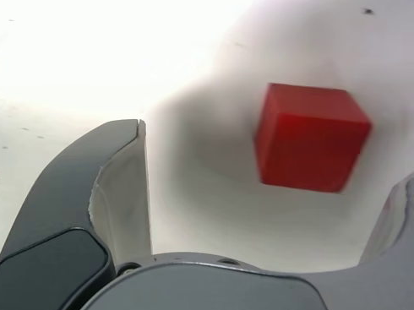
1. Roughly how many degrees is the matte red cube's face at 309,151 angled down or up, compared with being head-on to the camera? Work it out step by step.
Normal (right, down, forward): x=-0.02, y=0.54, z=-0.84
Result: 33 degrees down
